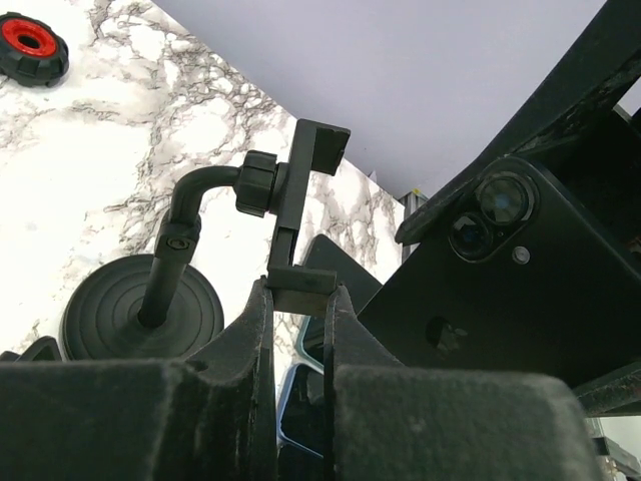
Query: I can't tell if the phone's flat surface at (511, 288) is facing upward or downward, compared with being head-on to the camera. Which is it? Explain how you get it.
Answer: Normal (right, down, forward): x=-0.77, y=0.18, z=-0.61
Result: downward
